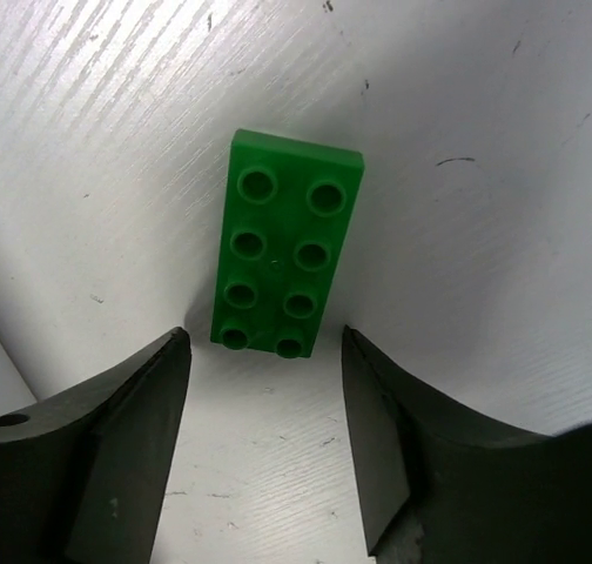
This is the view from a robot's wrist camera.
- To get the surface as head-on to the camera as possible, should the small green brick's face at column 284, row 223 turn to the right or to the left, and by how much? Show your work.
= Normal (right, down, forward): [-0.03, 0.55, -0.84]
Result: Turn it right by 3 degrees
